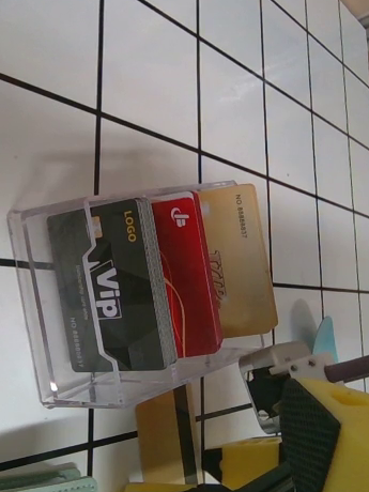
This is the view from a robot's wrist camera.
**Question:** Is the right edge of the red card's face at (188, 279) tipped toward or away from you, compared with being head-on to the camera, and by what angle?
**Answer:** 4° away from me

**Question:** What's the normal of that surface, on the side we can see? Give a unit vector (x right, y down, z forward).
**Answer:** x=0.06, y=0.03, z=-1.00

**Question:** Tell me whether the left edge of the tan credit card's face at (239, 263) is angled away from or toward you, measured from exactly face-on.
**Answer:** Toward me

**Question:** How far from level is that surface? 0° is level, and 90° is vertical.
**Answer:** 38°

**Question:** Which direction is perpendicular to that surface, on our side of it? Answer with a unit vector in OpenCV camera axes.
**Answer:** x=0.19, y=0.01, z=-0.98

